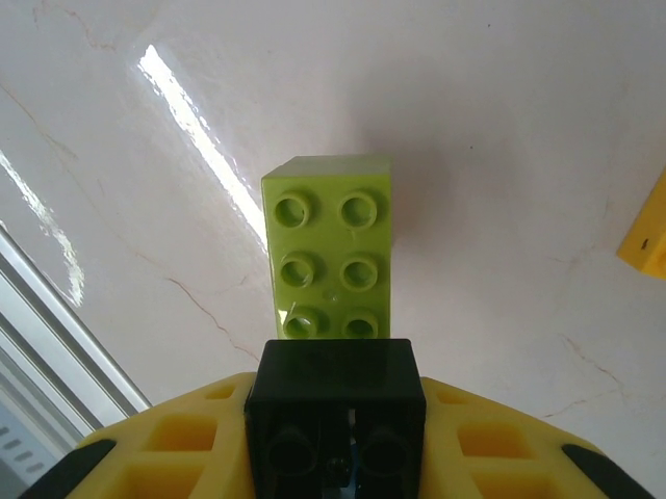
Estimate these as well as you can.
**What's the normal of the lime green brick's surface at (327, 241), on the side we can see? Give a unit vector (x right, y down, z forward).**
(-0.08, 0.24, -0.97)

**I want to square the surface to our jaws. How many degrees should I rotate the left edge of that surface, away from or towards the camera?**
Turn it towards the camera by 5°.

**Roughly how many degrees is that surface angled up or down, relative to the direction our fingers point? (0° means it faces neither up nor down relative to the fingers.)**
Up by 13°.

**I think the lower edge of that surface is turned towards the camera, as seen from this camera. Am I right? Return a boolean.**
False

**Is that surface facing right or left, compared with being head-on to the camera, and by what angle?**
Left by 6°.

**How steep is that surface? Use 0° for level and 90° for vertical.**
8°.

